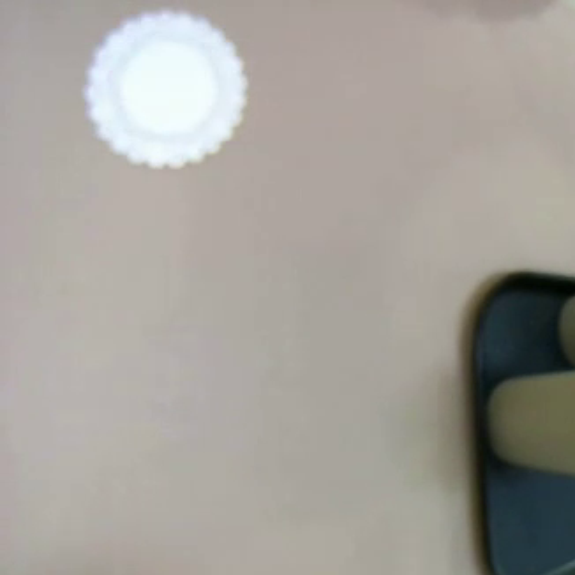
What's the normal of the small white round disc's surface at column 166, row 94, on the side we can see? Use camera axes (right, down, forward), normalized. (0.44, -0.14, -0.89)
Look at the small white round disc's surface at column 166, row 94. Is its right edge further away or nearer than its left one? further away
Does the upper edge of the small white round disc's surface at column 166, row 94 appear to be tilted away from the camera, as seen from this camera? yes
